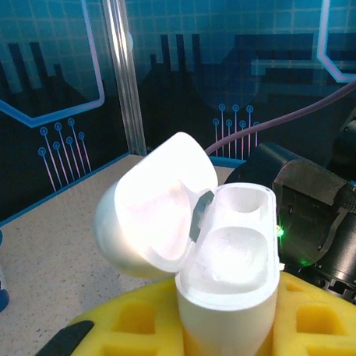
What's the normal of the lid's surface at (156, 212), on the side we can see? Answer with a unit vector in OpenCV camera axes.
[0.77, -0.51, -0.39]

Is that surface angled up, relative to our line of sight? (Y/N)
Y

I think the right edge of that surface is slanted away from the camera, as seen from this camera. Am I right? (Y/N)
Y

